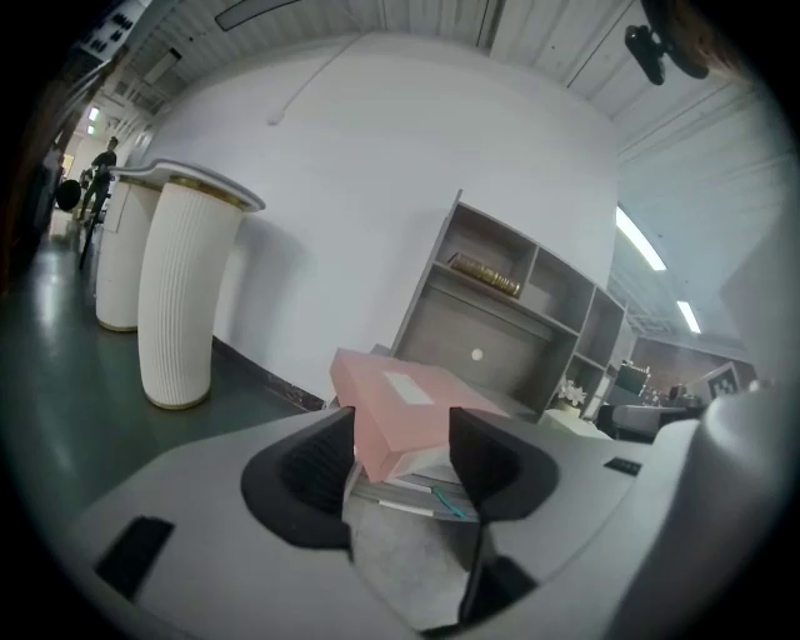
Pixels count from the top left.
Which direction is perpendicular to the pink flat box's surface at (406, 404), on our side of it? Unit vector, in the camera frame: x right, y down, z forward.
(0.39, -0.92, -0.10)
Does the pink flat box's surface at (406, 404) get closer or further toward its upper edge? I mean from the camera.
further
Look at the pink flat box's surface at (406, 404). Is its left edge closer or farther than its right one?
closer
